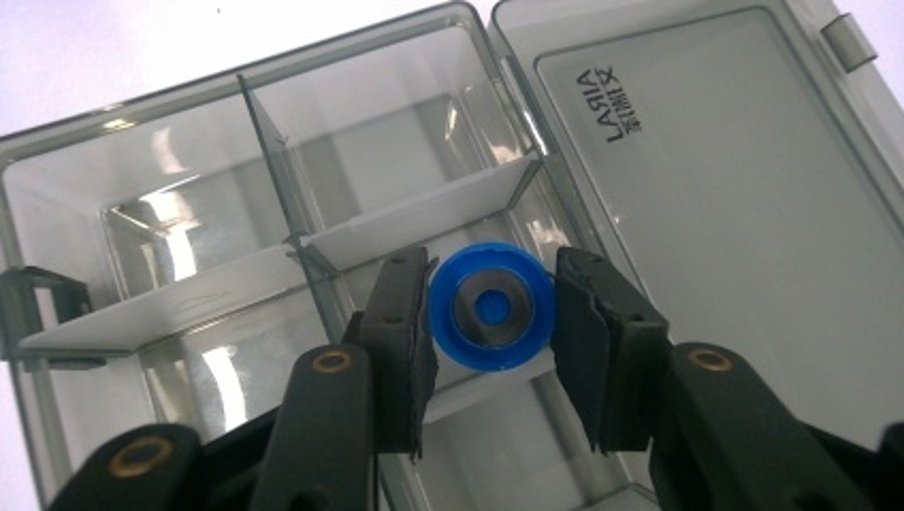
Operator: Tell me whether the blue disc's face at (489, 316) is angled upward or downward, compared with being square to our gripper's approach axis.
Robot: up
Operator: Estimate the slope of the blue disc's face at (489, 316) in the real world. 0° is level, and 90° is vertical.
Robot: 14 degrees
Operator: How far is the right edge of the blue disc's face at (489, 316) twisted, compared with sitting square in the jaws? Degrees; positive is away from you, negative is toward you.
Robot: -5
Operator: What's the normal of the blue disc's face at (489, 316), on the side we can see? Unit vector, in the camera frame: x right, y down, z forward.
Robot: (-0.08, 0.00, -1.00)
